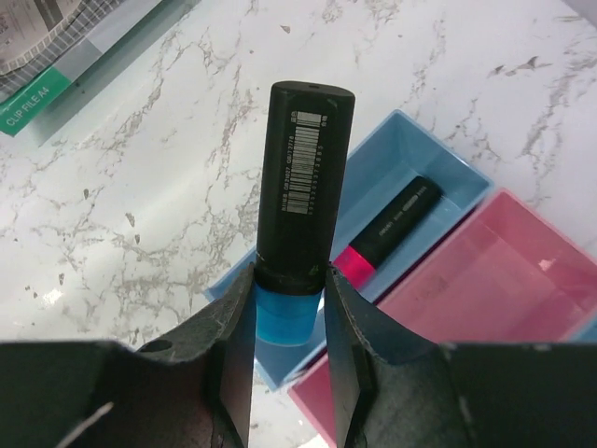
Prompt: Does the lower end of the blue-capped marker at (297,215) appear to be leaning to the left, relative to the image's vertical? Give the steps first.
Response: Ends: lower (277,344); upper (317,84)
Result: yes

